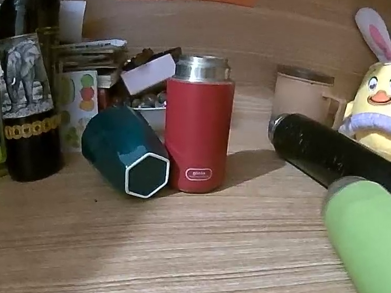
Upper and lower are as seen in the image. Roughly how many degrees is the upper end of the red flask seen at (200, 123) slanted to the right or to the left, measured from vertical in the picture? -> 0°.
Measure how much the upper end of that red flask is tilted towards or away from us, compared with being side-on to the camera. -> 14° towards.
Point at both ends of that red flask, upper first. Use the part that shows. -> (201, 55) and (200, 192)
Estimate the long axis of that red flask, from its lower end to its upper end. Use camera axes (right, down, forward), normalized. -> [-0.01, -0.96, -0.29]
